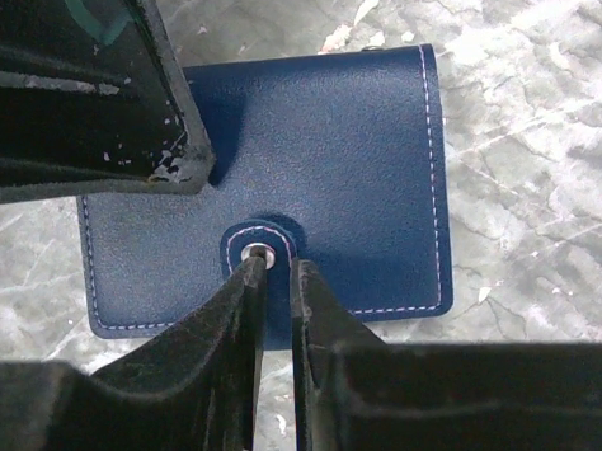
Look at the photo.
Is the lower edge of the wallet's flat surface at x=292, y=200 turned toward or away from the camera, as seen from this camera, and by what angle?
6 deg away

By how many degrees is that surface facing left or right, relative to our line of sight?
6 deg left

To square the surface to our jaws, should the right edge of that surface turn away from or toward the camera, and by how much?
Turn it 5 deg away from the camera

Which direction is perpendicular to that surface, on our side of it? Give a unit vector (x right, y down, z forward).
x=-0.09, y=0.14, z=-0.99

